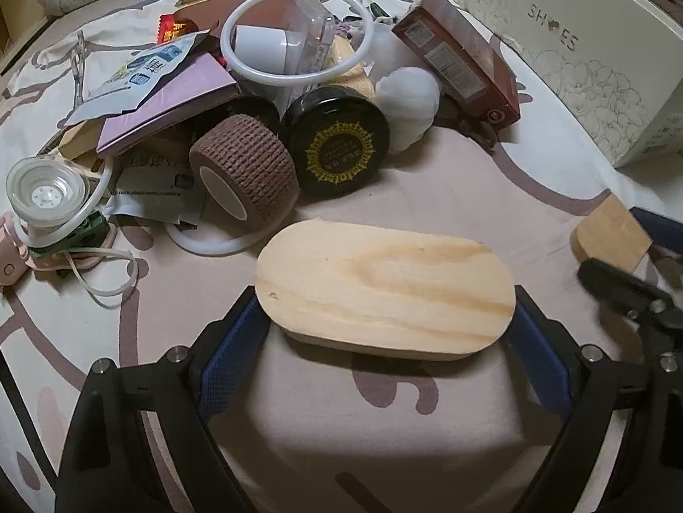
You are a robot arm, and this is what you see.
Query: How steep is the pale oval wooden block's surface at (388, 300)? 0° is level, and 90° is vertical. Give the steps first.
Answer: Normal (right, down, forward): x=-0.06, y=-0.41, z=-0.91
Up: x=-0.03, y=-0.41, z=-0.91
Result: 2°
